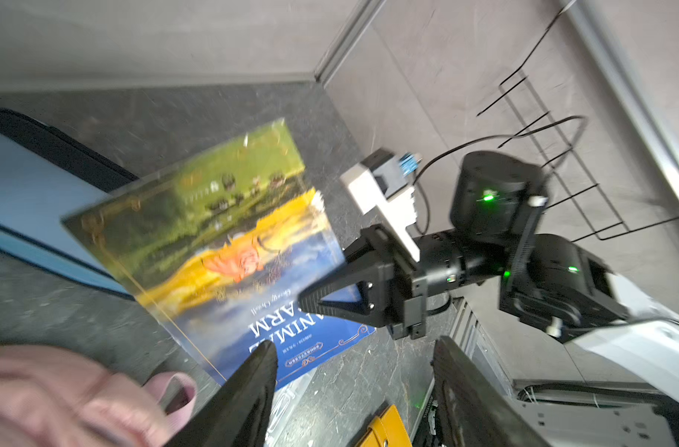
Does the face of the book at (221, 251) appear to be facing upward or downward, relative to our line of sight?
Downward.
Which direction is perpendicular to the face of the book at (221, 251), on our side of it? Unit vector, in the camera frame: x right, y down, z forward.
x=0.25, y=0.29, z=-0.92
